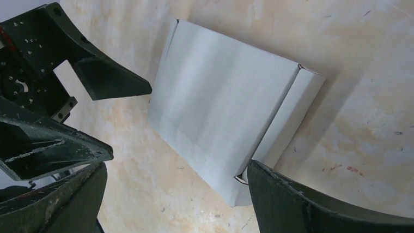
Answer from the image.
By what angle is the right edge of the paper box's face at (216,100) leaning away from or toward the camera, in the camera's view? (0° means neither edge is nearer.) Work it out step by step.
Normal (right, down, forward): x=-0.64, y=-0.05, z=-0.77
Result: Toward the camera by 38 deg
